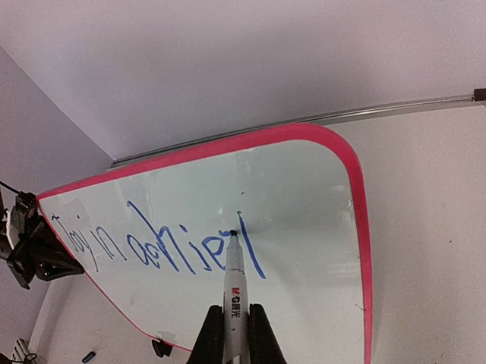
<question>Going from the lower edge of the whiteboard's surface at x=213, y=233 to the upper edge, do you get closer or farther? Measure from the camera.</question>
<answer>Closer</answer>
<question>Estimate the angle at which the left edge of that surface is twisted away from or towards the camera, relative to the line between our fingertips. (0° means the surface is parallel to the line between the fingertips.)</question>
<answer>Away by 22°</answer>
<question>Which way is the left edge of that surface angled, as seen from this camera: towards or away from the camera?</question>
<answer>Away</answer>
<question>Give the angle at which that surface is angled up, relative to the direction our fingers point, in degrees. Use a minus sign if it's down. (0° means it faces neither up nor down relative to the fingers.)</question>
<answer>-6</answer>
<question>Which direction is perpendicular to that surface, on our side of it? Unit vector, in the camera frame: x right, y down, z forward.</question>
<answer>[-0.36, 0.50, -0.79]</answer>
